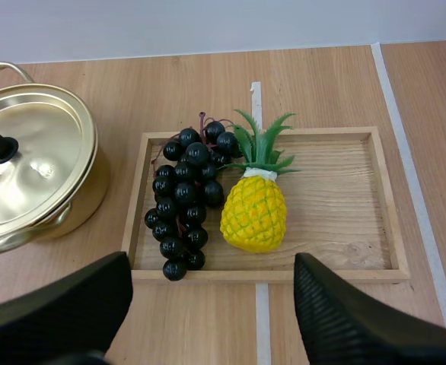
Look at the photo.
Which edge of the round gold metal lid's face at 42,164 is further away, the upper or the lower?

upper

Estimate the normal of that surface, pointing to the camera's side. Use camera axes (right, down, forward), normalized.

(-0.02, -0.41, -0.91)

